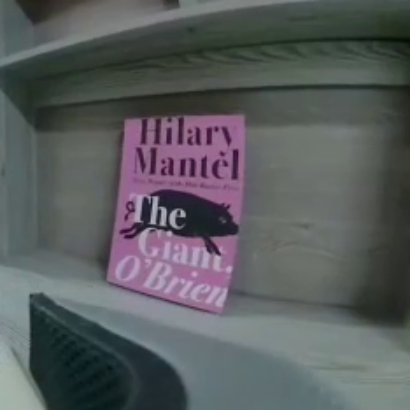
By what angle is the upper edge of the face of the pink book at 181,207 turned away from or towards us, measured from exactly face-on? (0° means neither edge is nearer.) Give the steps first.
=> Normal (right, down, forward): [-0.10, 0.00, -1.00]
Result: 0°
